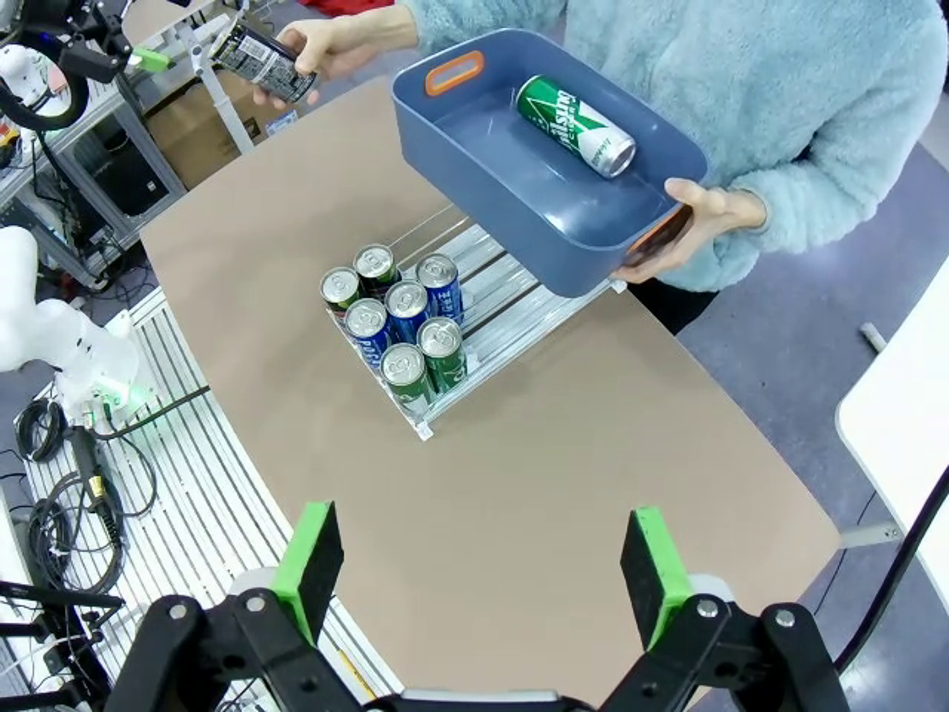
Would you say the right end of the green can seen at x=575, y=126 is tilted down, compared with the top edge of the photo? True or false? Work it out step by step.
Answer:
Ends: right x=629, y=165; left x=520, y=89
Result: True.
